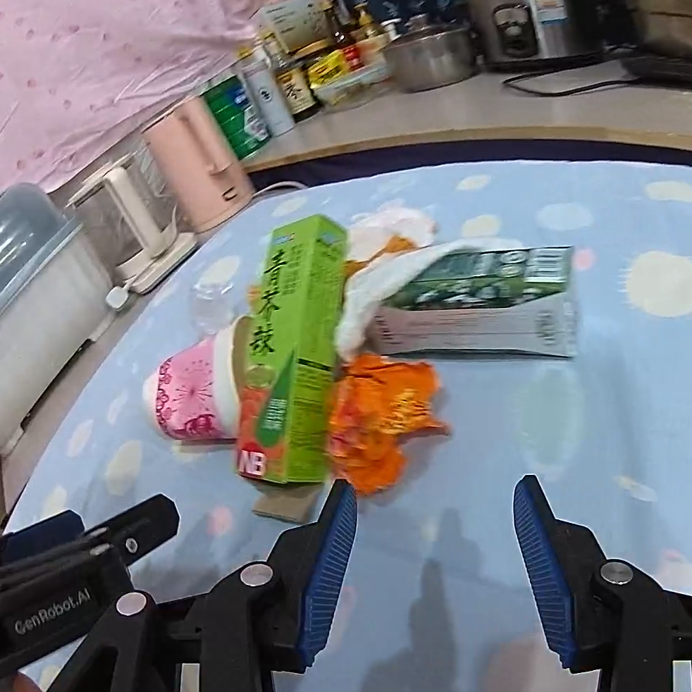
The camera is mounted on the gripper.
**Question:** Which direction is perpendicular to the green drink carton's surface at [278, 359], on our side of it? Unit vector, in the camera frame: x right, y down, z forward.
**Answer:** x=-0.57, y=-0.25, z=-0.78

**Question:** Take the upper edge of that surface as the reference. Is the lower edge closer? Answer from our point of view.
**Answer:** Yes

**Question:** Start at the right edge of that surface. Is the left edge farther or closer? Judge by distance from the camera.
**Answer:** Farther

